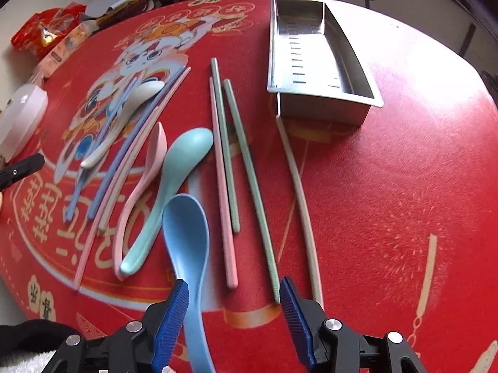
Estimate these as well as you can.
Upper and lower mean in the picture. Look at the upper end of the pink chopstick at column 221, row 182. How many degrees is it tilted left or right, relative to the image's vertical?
6° left.
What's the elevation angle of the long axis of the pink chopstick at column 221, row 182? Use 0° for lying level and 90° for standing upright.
0°.
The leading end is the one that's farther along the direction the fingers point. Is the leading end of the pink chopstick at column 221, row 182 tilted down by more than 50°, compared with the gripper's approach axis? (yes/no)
No.
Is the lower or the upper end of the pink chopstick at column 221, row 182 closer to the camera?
Lower.
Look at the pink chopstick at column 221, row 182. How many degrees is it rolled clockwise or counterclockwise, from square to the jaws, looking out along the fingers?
7° counterclockwise.
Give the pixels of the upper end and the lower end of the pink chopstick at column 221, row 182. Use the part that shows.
column 211, row 77 and column 233, row 289
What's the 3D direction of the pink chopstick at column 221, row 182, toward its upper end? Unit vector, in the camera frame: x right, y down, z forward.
[-0.14, -0.90, 0.41]
